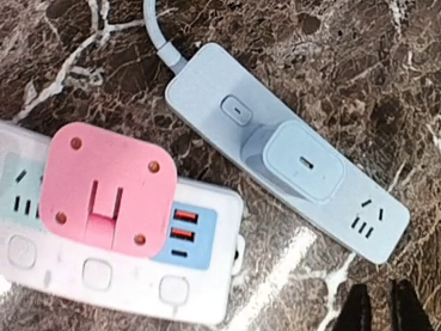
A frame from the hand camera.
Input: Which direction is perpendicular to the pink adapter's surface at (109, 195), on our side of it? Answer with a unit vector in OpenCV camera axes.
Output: x=0.19, y=0.02, z=-0.98
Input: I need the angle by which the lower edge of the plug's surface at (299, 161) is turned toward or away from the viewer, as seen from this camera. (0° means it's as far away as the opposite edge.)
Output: 0 degrees
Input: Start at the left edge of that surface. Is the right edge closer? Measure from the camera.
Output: No
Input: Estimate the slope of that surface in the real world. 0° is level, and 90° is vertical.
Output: 1 degree
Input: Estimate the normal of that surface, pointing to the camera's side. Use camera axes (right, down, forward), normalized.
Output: x=0.18, y=0.02, z=-0.98
